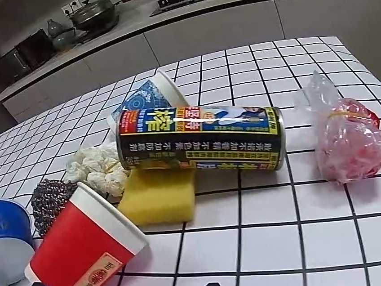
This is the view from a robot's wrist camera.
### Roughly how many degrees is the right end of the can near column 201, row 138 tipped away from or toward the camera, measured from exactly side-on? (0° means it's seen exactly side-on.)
Toward by 2 degrees

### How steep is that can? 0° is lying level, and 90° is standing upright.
15 degrees

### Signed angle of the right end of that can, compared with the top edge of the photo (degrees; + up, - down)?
-1

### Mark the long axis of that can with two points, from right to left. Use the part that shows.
column 285, row 142 and column 116, row 139

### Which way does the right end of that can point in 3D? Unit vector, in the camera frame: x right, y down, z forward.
x=1.00, y=0.00, z=-0.08

